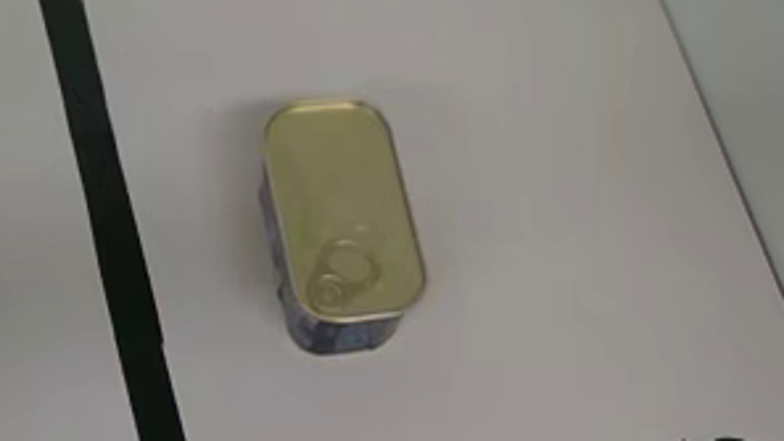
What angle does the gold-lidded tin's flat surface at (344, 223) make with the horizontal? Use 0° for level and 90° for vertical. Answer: 3°
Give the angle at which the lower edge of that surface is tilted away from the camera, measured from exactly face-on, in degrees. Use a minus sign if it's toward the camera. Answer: -26
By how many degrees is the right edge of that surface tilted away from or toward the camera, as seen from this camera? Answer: Away from the camera by 9°
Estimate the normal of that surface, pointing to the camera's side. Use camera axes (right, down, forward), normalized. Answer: [0.18, -0.43, -0.88]
